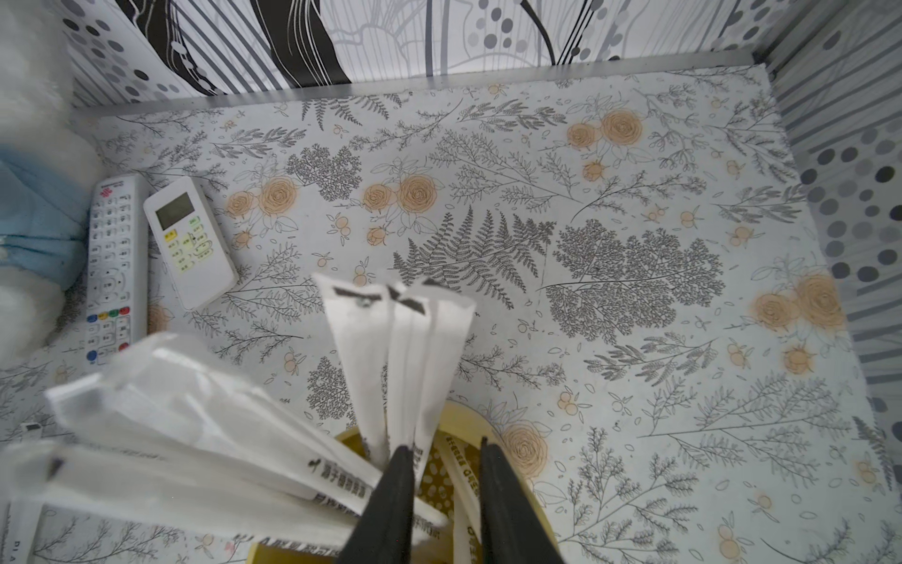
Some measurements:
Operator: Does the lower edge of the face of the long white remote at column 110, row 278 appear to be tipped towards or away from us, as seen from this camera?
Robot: Towards.
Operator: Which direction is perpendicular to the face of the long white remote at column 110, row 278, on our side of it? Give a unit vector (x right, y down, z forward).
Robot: x=-0.01, y=-0.22, z=-0.98
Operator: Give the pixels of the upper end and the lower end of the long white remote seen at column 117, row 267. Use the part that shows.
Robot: column 118, row 170 and column 115, row 363
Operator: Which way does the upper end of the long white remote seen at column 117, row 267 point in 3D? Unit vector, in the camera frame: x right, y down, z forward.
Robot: x=-0.22, y=-0.95, z=0.21
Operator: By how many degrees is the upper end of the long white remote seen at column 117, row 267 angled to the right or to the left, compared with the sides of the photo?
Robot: 1 degree right.
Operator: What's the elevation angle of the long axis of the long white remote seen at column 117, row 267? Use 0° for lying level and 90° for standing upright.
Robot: 3 degrees.
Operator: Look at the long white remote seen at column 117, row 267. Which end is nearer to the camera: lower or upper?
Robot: Lower.
